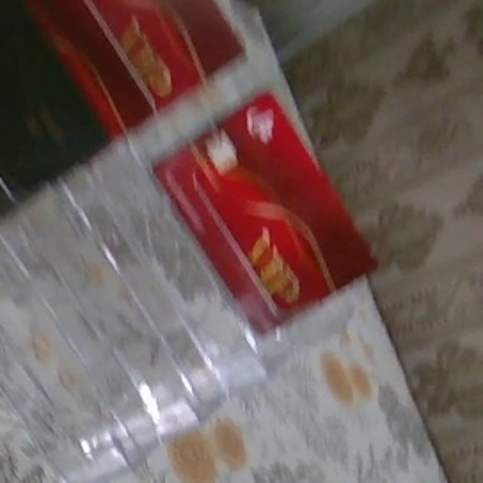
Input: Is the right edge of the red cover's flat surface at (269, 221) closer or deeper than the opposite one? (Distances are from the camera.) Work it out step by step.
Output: Normal (right, down, forward): [0.23, 0.02, -0.97]
Result: Deeper.
